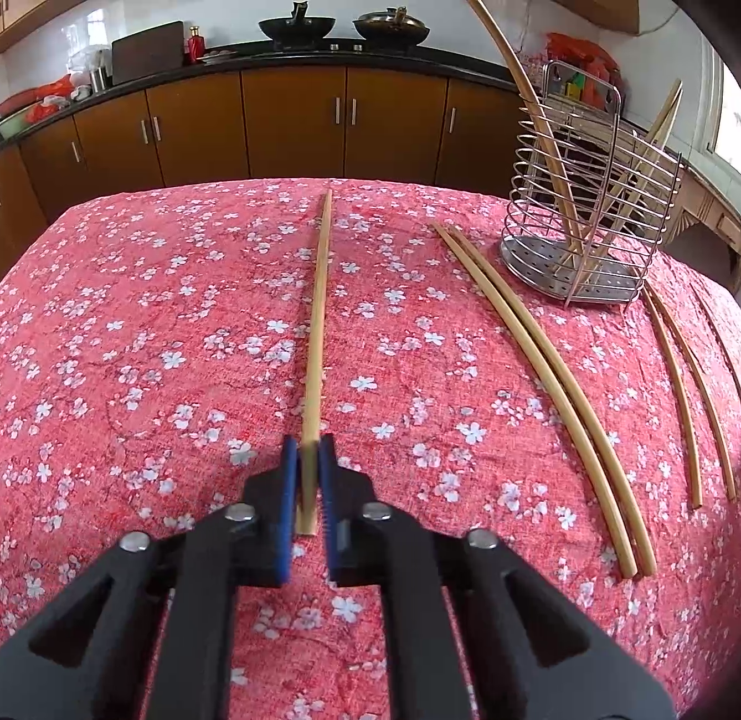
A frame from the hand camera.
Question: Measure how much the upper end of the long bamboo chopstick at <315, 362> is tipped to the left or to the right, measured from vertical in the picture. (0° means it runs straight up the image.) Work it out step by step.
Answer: Ends: upper <326, 189>; lower <303, 534>
Result: to the right by 4°

